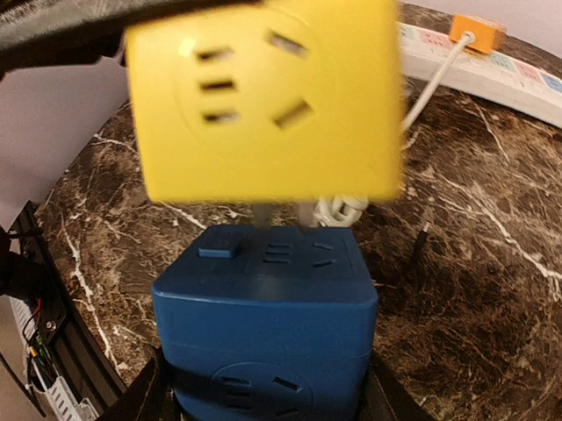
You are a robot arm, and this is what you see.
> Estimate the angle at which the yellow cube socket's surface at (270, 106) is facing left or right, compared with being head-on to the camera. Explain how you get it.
Normal (right, down, forward): [-0.13, 0.37, -0.92]
Result: 9° left
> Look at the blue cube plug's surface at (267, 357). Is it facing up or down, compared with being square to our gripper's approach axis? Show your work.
Normal (right, down, forward): [-0.05, 0.22, -0.97]
Fingers: [-0.02, -0.43, 0.90]
Result: up
